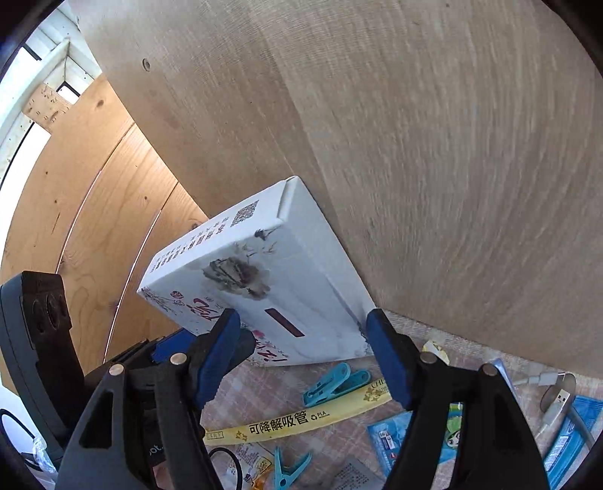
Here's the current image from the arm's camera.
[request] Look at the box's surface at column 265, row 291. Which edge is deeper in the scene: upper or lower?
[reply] Lower.
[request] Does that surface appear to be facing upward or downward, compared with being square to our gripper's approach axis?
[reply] Down.
